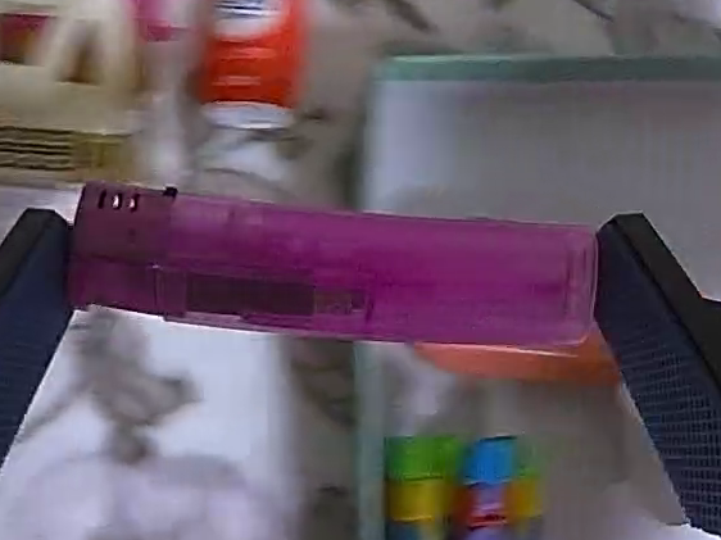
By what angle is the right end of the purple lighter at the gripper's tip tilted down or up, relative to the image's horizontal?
6 degrees down
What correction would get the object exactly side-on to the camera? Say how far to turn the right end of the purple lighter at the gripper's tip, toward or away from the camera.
turn it 7 degrees toward the camera
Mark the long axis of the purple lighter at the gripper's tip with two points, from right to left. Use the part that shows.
594,295 and 72,238
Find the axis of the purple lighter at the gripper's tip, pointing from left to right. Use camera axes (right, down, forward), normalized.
(0.98, 0.11, 0.15)
